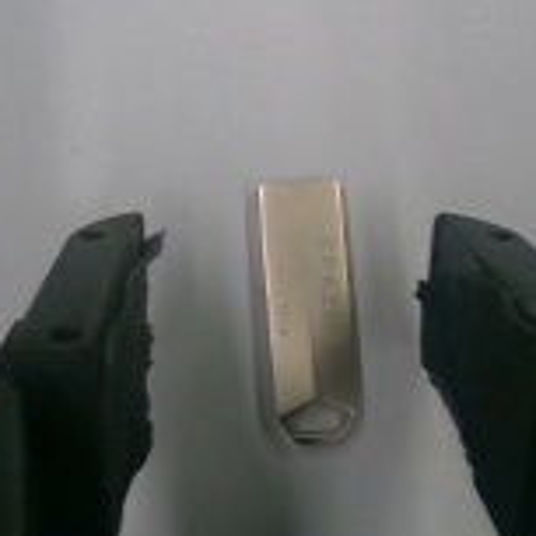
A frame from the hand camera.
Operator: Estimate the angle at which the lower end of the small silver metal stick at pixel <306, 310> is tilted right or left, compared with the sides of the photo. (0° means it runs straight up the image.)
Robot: 5° right
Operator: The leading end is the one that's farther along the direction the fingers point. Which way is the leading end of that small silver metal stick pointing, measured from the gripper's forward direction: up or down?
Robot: up
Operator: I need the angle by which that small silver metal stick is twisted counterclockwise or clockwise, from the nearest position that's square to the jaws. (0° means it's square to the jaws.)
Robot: 5° counterclockwise
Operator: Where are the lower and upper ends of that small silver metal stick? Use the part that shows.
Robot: <318, 443> and <294, 181>
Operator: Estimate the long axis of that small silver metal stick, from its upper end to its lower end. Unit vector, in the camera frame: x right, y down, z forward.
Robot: x=0.09, y=1.00, z=-0.03
